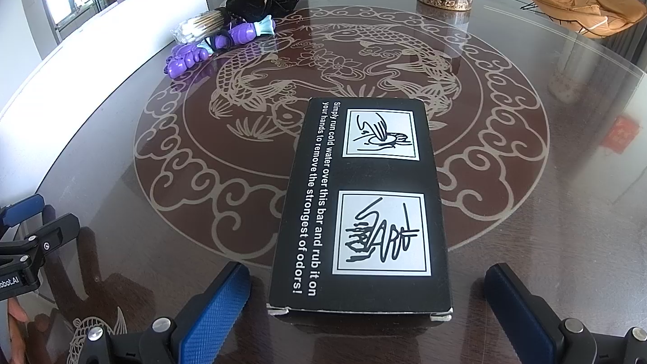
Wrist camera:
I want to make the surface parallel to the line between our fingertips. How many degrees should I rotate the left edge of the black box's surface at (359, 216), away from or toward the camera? 0°
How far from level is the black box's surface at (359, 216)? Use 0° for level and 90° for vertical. 0°
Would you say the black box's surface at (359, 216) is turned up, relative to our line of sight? yes
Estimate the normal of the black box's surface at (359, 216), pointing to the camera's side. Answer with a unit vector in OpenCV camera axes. x=-0.12, y=-0.60, z=-0.79
